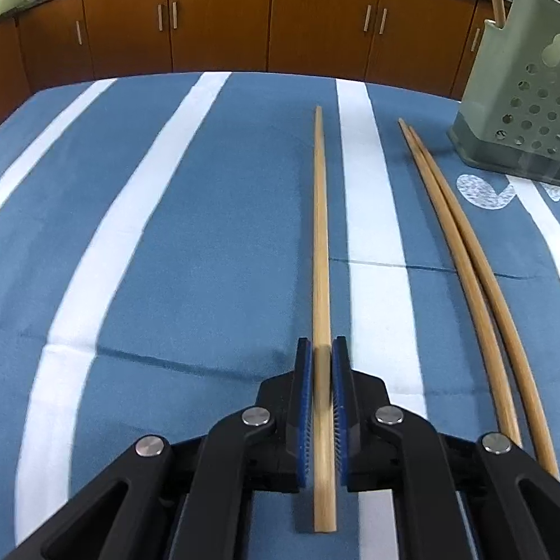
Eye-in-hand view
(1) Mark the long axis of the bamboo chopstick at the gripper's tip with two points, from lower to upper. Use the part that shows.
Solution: (325, 532) and (318, 106)
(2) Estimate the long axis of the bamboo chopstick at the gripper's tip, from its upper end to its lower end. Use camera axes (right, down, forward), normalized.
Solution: (-0.06, 0.80, -0.59)
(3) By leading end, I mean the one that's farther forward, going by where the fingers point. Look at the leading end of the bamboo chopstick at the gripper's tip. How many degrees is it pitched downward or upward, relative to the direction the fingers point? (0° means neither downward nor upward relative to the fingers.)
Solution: Up by 35°.
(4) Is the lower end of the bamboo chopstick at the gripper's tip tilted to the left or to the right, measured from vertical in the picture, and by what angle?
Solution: Right by 1°.
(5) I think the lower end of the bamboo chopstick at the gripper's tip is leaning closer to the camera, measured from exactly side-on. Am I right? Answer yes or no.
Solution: Yes.
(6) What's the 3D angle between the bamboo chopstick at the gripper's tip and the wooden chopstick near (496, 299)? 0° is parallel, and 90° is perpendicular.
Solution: 6°.
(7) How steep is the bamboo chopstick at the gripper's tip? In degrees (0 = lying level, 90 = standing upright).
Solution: 1°.
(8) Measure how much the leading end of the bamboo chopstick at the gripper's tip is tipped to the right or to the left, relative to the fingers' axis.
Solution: Left by 1°.
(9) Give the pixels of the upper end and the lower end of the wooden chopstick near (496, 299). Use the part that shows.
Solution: (409, 125) and (551, 481)
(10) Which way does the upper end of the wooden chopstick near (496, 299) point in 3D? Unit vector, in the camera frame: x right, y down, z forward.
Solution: (-0.03, -0.82, 0.57)
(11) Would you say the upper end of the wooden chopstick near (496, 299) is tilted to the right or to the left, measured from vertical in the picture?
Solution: Left.
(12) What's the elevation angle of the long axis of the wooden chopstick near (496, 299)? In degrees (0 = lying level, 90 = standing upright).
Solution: 0°.
